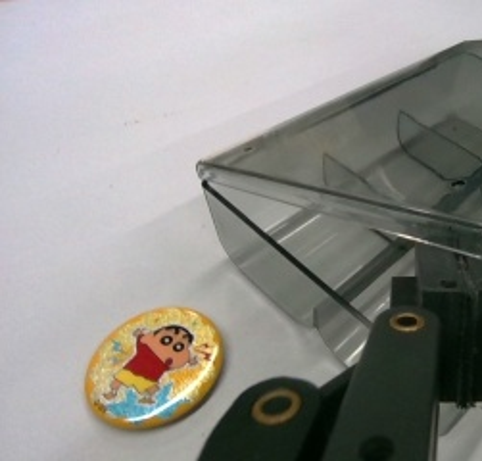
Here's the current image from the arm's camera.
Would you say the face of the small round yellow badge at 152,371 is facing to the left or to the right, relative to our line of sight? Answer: Left.
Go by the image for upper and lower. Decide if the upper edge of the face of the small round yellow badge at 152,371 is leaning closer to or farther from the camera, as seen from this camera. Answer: Farther.
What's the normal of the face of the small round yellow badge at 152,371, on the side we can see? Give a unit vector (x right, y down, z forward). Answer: [-0.14, -0.62, -0.77]
